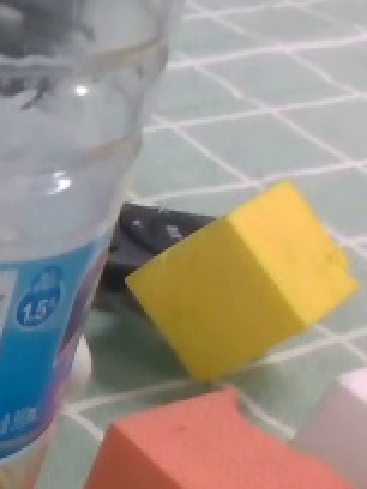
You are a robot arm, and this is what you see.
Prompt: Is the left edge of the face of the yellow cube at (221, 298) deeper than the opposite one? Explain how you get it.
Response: Normal (right, down, forward): [-0.55, 0.12, -0.83]
Result: yes

